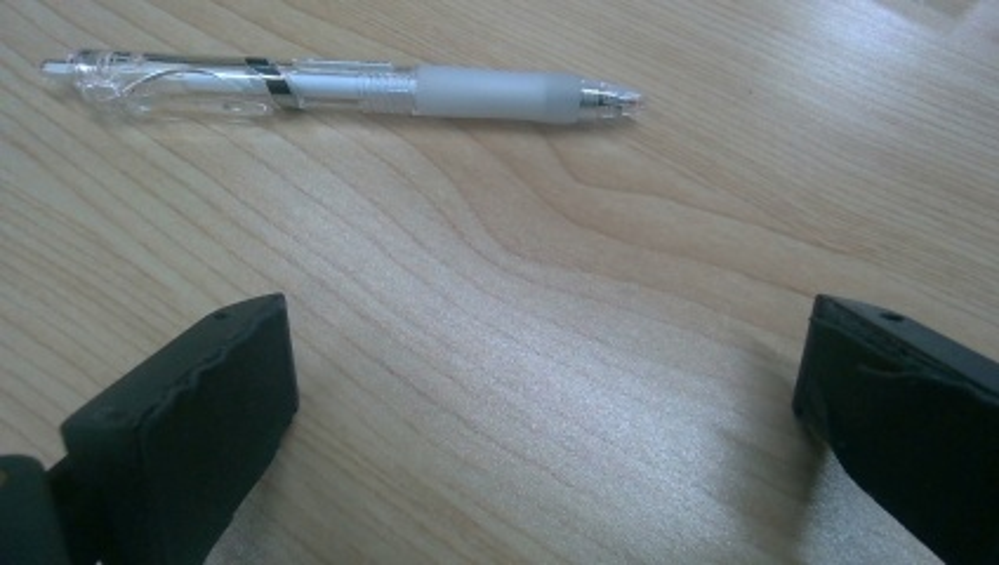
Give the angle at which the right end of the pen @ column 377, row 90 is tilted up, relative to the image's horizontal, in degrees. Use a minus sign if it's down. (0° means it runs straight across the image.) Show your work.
Ends: right column 640, row 101; left column 43, row 76
Result: -2
